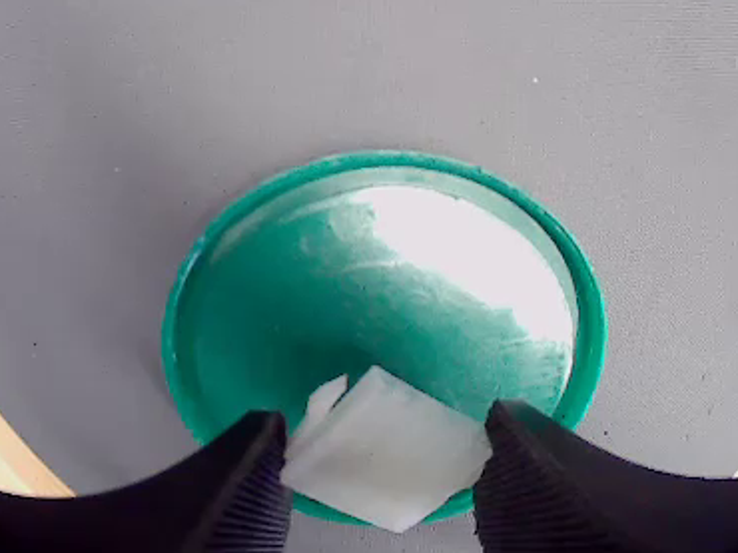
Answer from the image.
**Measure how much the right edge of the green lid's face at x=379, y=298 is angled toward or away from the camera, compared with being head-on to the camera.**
away from the camera by 1°

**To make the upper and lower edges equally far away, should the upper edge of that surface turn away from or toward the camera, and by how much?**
turn it away from the camera by 16°

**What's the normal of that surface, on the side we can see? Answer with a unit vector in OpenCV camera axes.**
x=0.00, y=0.23, z=-0.97

